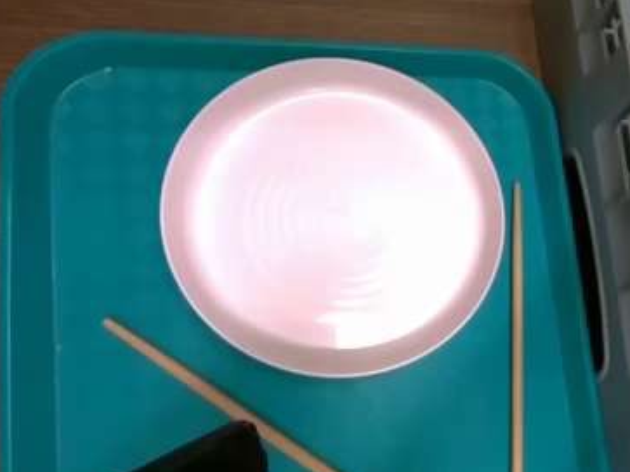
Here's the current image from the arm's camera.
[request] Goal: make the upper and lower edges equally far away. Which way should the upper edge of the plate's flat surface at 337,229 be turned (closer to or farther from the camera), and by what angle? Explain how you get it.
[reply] Normal (right, down, forward): [0.02, -0.20, -0.98]
Result: turn it 12 degrees closer to the camera
